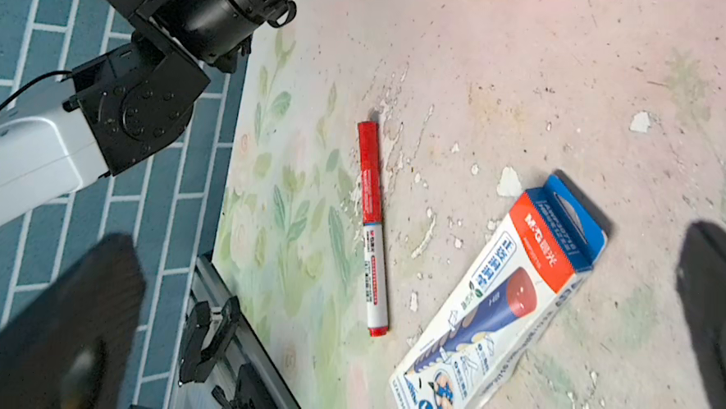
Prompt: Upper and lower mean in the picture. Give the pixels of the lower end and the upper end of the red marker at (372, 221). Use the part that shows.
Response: (377, 336) and (368, 121)

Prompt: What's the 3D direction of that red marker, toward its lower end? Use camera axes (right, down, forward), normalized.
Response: x=0.05, y=1.00, z=-0.05

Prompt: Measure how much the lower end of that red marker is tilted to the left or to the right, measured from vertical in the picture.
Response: To the right by 2 degrees.

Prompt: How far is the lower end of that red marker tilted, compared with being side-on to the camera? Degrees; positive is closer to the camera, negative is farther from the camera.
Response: 2

